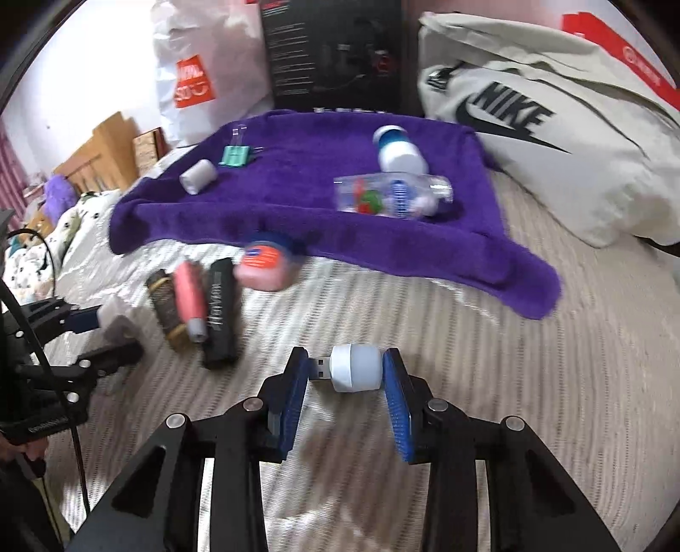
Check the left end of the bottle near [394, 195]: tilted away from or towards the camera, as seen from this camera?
Towards
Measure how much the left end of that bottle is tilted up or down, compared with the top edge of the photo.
3° up
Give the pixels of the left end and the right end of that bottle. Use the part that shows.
[334, 194] and [452, 199]
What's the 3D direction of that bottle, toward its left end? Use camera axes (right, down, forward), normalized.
[-1.00, 0.03, -0.07]
